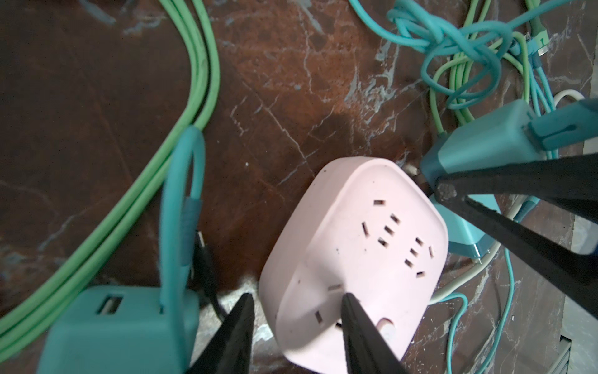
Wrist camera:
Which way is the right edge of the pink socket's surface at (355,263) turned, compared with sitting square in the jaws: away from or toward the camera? away
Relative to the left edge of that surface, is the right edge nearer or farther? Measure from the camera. farther
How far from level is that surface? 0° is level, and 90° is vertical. 1 degree
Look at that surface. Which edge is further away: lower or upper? lower
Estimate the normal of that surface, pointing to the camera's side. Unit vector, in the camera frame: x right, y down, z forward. [0.43, 0.12, -0.90]
